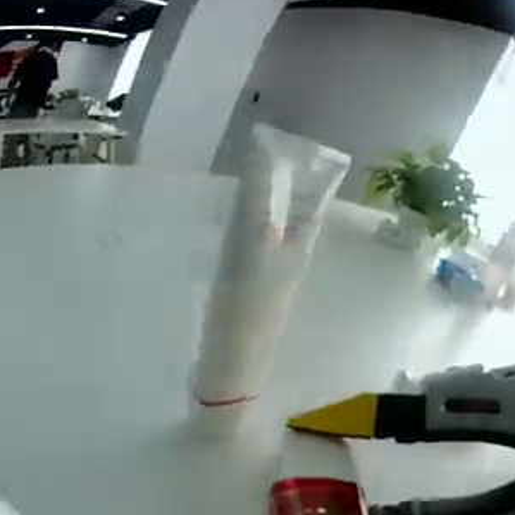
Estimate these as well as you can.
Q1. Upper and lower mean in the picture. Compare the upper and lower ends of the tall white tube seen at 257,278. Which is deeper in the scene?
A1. the lower end

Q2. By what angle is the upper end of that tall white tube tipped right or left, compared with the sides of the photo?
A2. 18 degrees right

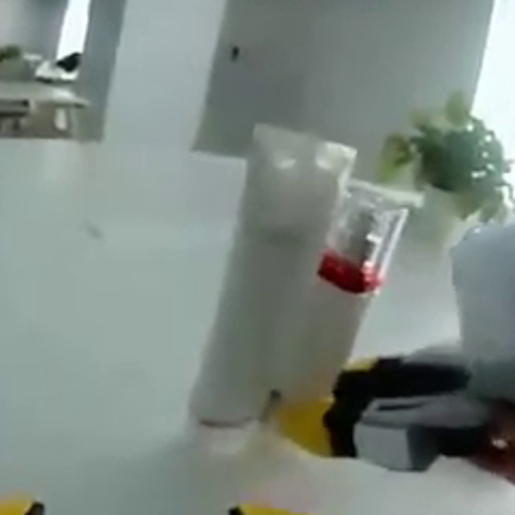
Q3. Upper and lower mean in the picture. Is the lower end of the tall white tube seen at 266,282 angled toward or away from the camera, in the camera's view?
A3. away from the camera

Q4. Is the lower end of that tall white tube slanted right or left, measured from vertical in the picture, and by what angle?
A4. 17 degrees left

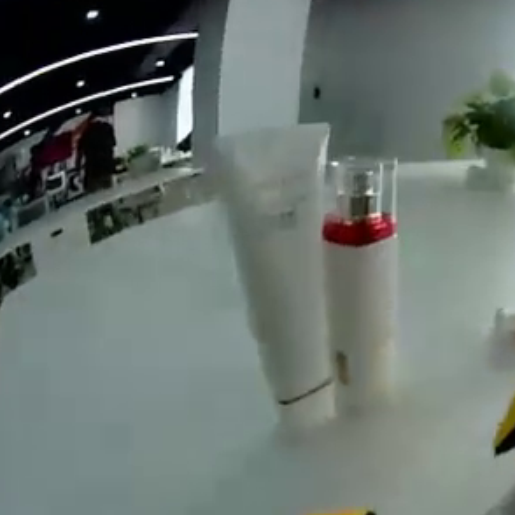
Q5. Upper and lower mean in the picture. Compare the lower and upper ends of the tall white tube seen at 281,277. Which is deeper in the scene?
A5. the lower end

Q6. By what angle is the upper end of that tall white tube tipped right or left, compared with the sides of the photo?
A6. 8 degrees left

